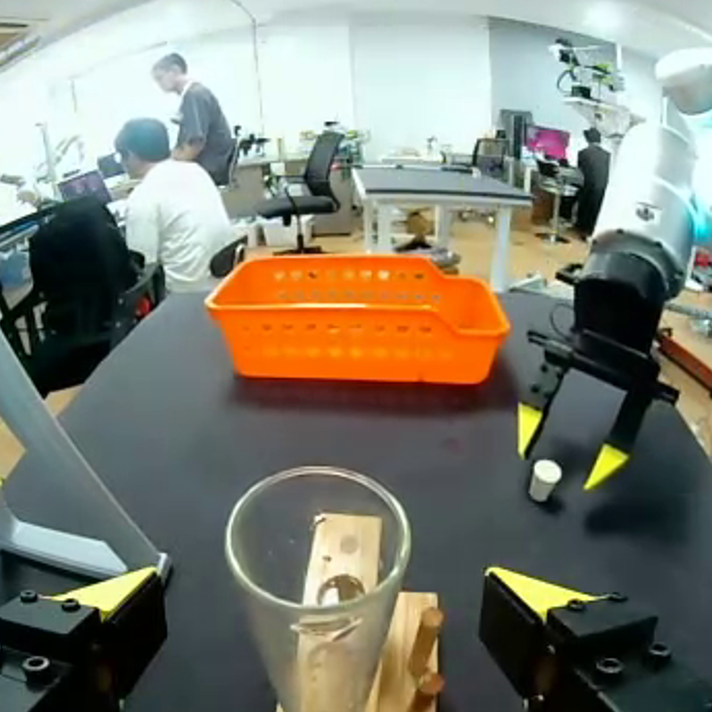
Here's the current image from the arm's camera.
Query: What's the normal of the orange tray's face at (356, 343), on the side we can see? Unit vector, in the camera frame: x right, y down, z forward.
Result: x=-0.09, y=0.63, z=-0.77
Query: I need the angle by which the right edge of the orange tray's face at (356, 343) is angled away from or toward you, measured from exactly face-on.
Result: 6 degrees toward.
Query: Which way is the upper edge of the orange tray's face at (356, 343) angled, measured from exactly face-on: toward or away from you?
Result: Toward.
